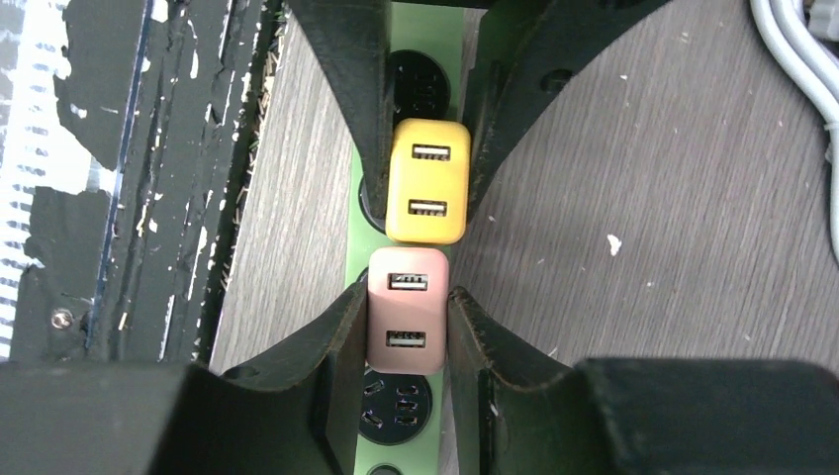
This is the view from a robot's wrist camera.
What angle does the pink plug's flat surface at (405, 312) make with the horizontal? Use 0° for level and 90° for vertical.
10°
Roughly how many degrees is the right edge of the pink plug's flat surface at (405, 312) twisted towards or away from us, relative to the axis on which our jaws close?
1° away
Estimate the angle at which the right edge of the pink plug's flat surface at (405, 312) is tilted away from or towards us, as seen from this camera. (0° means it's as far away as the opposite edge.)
0°
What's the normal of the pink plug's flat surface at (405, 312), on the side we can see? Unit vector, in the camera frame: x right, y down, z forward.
(0.03, -0.09, -1.00)
